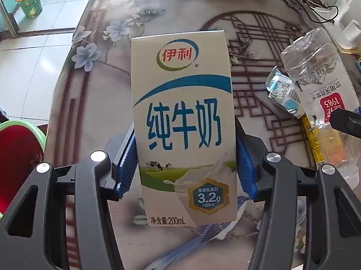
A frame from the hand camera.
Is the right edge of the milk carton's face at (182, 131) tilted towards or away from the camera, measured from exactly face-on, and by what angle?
2 degrees towards
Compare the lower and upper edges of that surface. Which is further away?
lower
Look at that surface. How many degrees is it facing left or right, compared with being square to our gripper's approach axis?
1 degree left
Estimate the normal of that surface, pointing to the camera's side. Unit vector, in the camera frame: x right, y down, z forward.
[-0.04, 0.17, -0.98]
